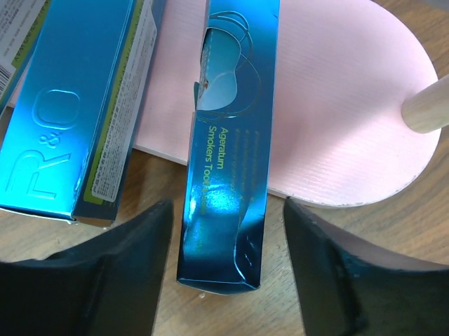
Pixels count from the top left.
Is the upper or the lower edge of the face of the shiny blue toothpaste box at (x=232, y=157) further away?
upper
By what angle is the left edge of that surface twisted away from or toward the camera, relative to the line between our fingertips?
toward by 6 degrees
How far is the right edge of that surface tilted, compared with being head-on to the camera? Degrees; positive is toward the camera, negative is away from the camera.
-6
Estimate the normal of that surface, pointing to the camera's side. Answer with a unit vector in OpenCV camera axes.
[0.08, -0.23, -0.97]
